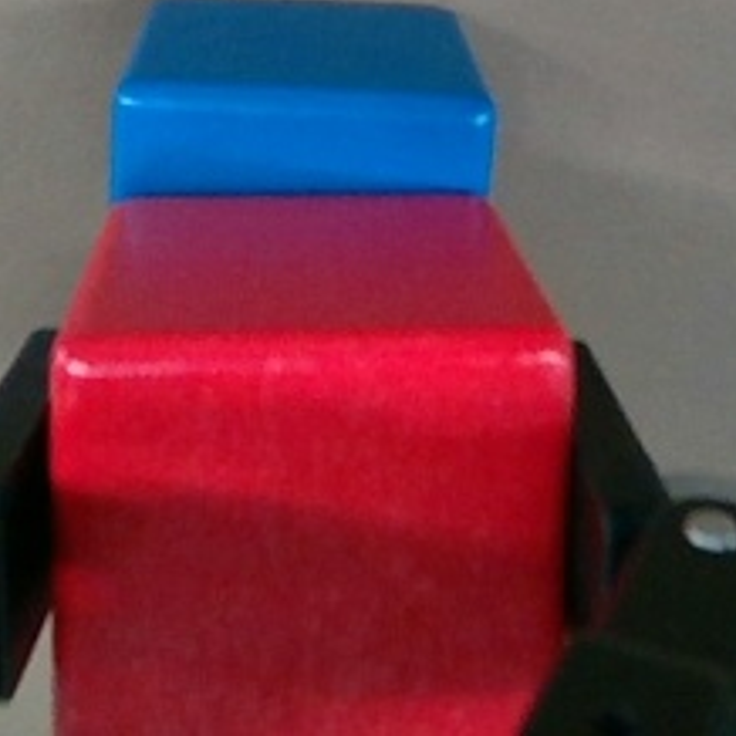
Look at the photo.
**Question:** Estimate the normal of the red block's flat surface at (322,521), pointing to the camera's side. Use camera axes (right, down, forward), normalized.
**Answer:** (0.07, 0.41, -0.91)

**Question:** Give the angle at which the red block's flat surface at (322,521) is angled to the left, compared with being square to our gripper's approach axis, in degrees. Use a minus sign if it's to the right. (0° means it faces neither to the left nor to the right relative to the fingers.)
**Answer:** -5

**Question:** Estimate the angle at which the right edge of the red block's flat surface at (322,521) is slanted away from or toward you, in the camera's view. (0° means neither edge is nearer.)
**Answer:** away from me by 3 degrees

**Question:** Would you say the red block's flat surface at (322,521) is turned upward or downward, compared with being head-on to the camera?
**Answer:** downward

